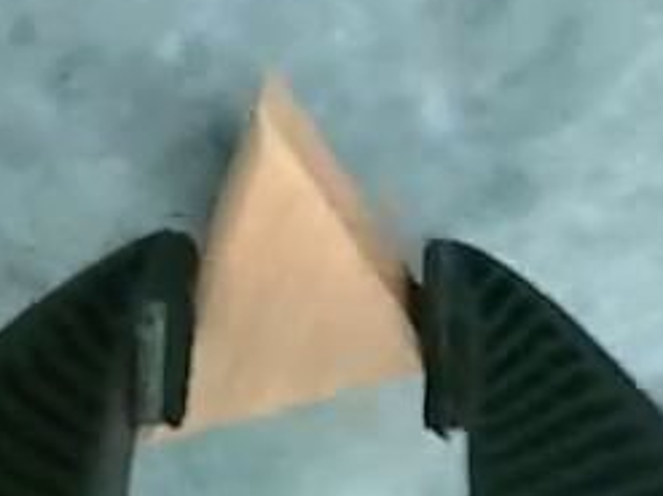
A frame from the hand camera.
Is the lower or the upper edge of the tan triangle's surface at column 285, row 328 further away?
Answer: lower
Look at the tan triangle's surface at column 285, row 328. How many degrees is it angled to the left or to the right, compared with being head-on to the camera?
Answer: left by 9°
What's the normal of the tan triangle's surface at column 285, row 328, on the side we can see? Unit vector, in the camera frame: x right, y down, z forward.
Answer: (-0.09, 0.54, -0.84)
